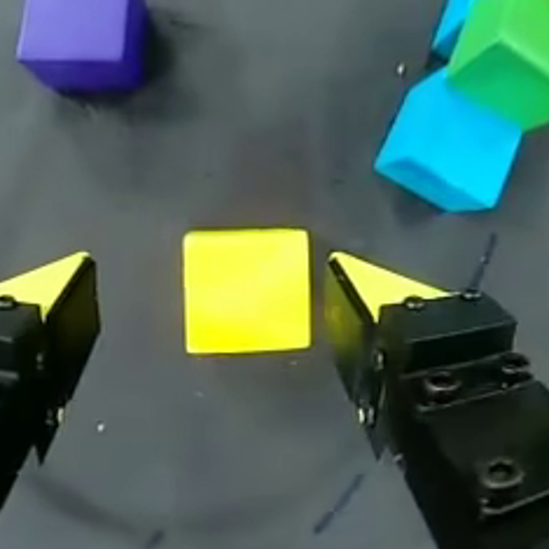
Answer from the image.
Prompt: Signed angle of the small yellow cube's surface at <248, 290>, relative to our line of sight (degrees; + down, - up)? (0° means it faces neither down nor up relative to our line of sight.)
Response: 7

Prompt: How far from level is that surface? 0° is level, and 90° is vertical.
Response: 1°.

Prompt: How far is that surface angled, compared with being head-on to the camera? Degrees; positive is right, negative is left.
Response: 4

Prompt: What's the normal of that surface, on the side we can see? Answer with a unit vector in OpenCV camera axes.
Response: (0.11, 0.09, -0.99)

